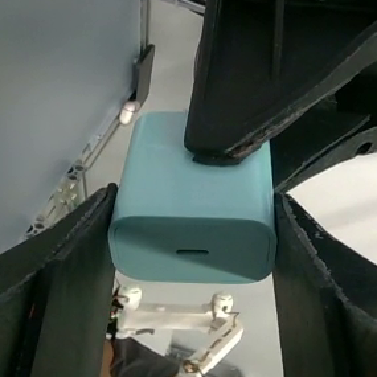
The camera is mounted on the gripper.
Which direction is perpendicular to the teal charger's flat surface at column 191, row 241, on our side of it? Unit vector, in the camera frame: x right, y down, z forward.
x=-0.07, y=0.69, z=-0.72
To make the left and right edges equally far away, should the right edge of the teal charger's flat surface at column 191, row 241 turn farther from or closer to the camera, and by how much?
Turn it 6 degrees farther from the camera
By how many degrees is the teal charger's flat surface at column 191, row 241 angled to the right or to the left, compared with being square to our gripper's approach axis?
1 degree left
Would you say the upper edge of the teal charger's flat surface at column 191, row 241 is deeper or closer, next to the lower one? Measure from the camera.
Closer
